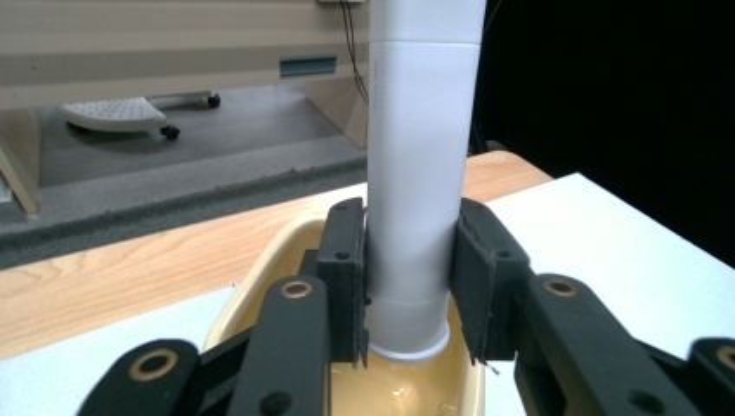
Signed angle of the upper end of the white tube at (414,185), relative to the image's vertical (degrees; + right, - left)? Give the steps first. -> Ends: upper (425,0); lower (403,359)
Result: 4
